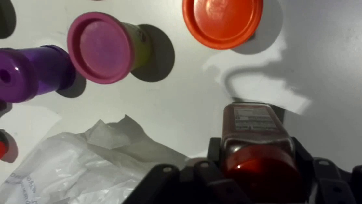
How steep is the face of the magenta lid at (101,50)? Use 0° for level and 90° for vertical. 4 degrees.
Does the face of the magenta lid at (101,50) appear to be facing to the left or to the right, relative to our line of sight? Left.
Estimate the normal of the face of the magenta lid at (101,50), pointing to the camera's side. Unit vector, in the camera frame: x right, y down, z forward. (-0.36, 0.25, -0.90)
